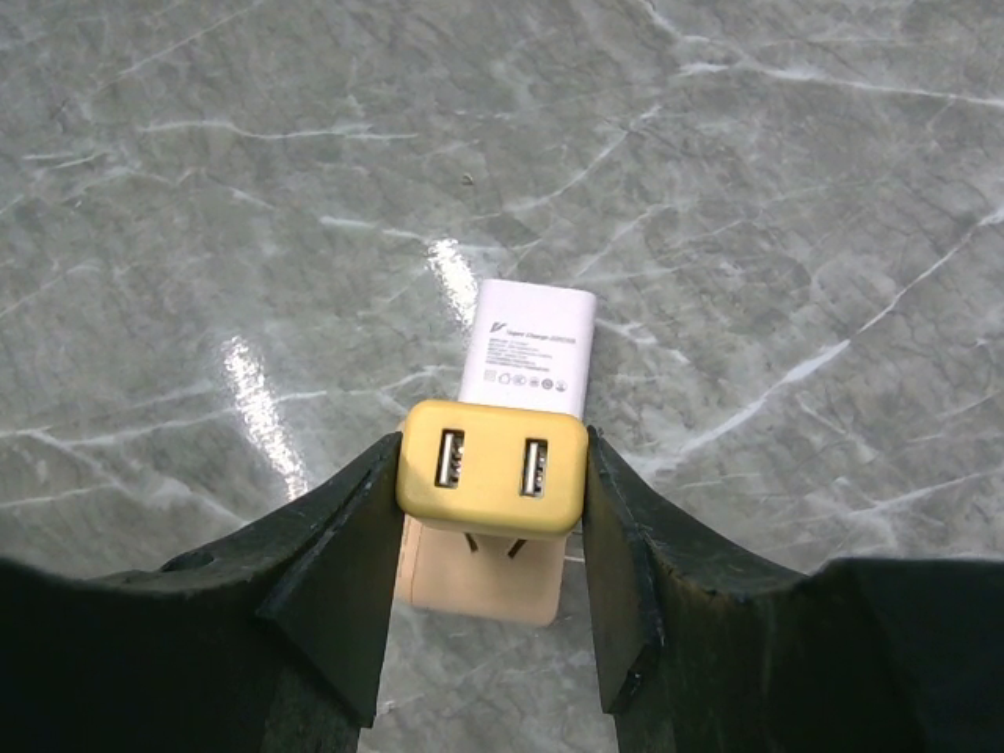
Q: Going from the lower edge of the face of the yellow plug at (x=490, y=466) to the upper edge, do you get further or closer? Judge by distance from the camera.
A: Further
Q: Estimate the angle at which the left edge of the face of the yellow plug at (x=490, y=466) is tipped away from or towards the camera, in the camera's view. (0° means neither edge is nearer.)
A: Away from the camera by 3°
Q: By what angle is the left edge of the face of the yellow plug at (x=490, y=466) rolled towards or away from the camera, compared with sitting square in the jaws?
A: 0°
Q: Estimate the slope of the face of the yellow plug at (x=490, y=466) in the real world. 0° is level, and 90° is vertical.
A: 5°
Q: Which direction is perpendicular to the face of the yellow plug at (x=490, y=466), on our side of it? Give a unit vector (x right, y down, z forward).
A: x=-0.03, y=-0.29, z=-0.96
